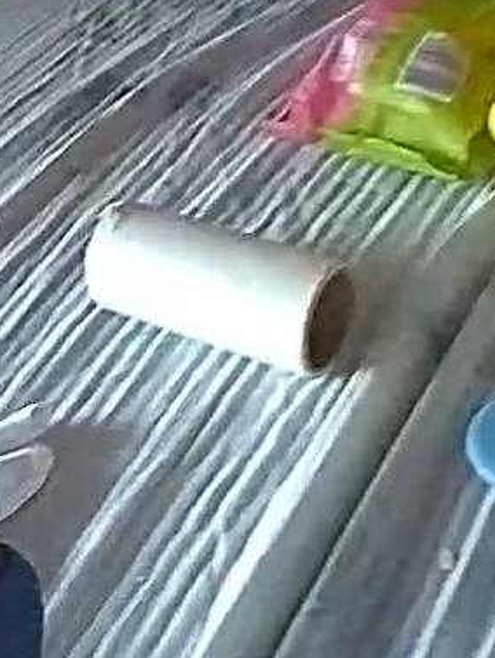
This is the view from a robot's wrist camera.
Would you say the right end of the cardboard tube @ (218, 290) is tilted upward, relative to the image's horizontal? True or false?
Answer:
False.
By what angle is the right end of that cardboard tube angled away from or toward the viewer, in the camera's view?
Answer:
26° toward the viewer.
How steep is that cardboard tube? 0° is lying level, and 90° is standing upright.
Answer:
2°.
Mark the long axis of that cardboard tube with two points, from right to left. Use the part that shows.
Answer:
(352, 332) and (85, 246)
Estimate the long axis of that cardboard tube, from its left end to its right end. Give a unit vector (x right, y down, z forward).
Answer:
x=0.87, y=0.29, z=-0.40
